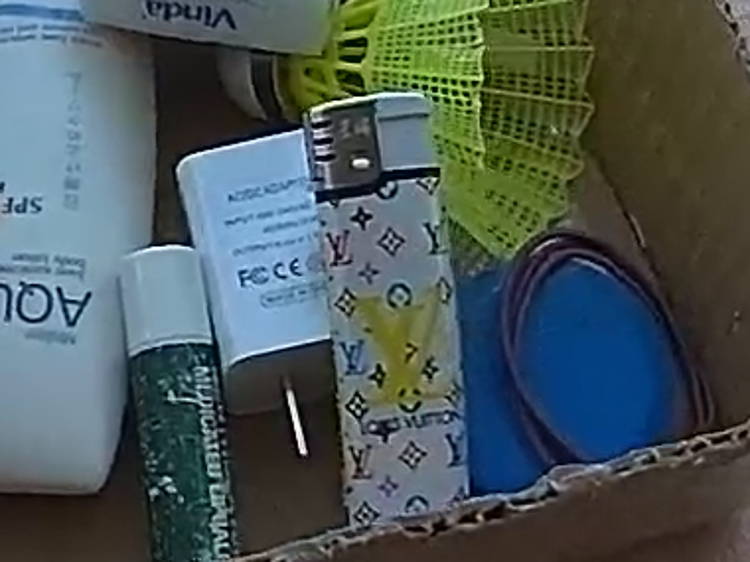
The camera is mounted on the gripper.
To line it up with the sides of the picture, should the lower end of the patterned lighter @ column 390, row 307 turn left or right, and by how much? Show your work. Ends: lower column 409, row 519; upper column 358, row 96
Result: Turn it 7 degrees left.
